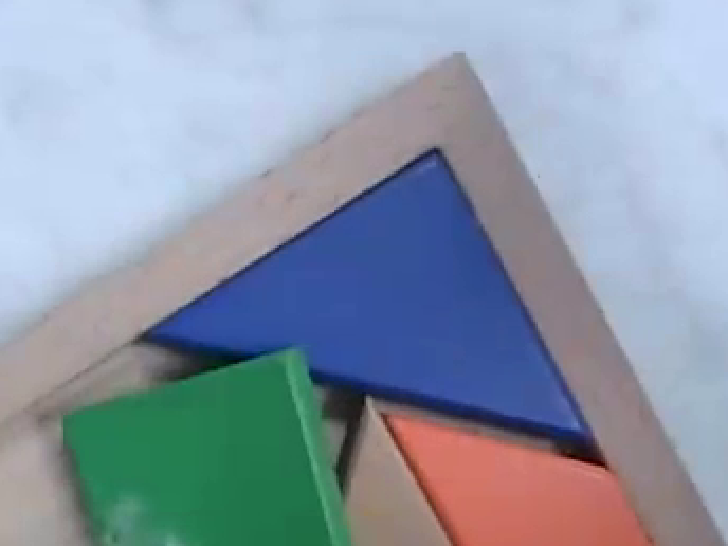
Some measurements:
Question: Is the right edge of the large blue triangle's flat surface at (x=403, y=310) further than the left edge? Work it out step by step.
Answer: Normal (right, down, forward): (0.17, -0.09, -0.98)
Result: Yes

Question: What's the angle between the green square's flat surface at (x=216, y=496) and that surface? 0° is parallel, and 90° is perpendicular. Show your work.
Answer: Normal (right, down, forward): (-0.01, -0.08, -1.00)
Other normal: (0.17, -0.09, -0.98)
Result: 11°

